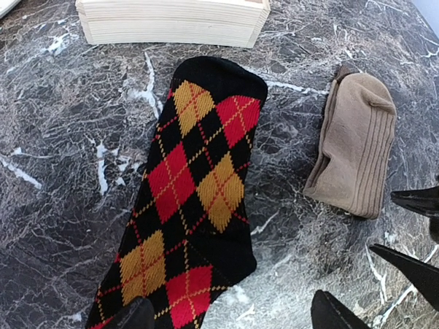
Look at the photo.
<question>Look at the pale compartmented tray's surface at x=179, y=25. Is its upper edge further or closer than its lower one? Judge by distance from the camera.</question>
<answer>closer</answer>
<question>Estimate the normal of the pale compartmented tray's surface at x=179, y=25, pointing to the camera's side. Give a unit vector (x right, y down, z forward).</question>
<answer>[0.05, 0.96, -0.26]</answer>
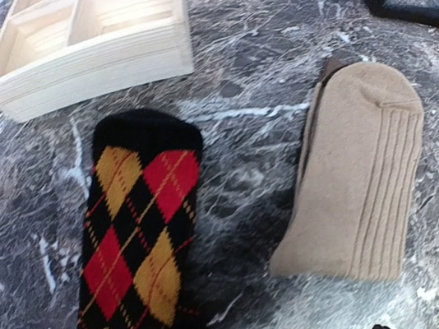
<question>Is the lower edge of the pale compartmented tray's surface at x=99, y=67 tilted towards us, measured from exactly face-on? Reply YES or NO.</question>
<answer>NO</answer>
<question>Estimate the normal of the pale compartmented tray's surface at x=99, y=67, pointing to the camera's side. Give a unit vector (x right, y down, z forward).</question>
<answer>[0.17, 0.93, -0.34]</answer>
